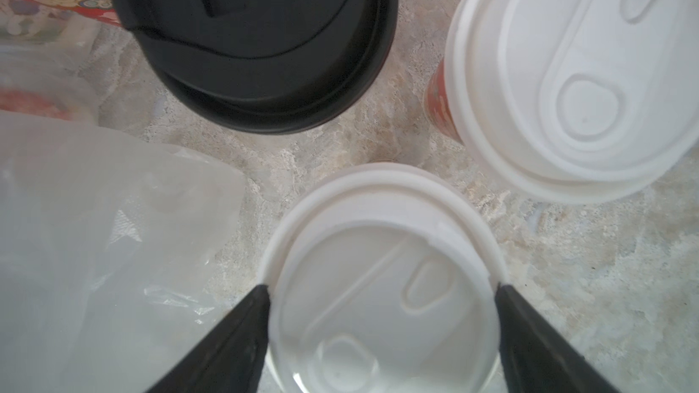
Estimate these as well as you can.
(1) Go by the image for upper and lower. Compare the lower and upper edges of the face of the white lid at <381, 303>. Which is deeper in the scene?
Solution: lower
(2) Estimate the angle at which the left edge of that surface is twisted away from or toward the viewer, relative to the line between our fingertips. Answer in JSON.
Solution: {"direction": "toward", "degrees": 1}
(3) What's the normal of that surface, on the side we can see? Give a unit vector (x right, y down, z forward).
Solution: (-0.12, 0.24, -0.96)
